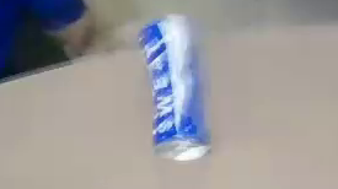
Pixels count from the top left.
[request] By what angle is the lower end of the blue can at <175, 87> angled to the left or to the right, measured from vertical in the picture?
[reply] right by 8°
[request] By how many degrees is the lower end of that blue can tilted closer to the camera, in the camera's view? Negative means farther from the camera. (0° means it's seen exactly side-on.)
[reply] 22
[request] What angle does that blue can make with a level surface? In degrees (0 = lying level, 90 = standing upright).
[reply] 2°
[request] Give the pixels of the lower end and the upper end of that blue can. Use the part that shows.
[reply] <183, 160> and <163, 15>
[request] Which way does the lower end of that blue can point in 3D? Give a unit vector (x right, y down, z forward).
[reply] x=0.09, y=0.93, z=-0.35
